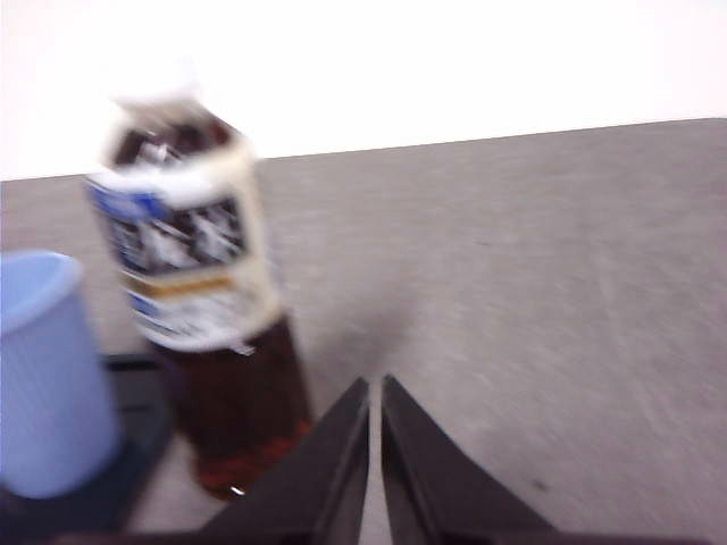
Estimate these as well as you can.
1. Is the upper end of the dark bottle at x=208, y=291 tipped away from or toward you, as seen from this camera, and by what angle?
34° toward.
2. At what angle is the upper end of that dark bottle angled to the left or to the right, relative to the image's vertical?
15° left.
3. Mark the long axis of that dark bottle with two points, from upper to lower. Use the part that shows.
x=151, y=90 and x=261, y=485
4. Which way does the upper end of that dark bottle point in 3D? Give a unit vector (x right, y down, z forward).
x=-0.08, y=-0.86, z=-0.51
